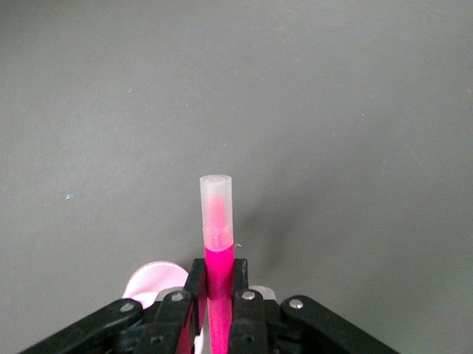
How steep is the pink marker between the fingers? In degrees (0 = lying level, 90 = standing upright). 12°.
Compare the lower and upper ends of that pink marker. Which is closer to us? The upper end.
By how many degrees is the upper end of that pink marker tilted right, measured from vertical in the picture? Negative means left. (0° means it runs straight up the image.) -1
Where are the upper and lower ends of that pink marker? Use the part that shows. (x=217, y=175) and (x=221, y=353)
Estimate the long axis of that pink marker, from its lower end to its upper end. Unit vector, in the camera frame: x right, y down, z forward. x=-0.01, y=-0.98, z=-0.22
